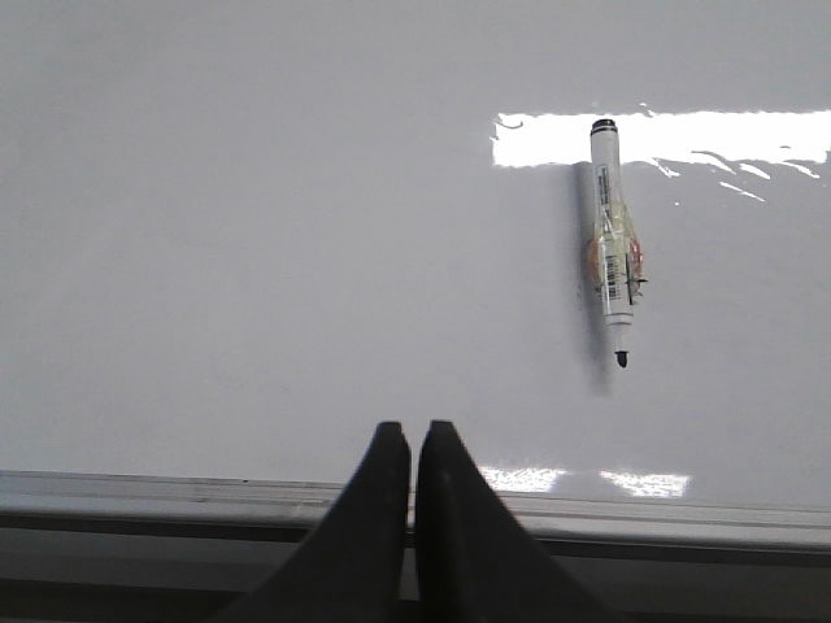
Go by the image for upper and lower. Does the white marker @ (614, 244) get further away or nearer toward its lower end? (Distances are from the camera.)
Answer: nearer
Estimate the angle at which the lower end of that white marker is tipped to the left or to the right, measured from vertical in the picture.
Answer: 5° right
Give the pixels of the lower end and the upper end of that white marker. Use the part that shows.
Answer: (625, 366) and (603, 119)
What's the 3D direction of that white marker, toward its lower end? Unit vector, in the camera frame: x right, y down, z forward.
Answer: x=0.00, y=0.97, z=-0.23
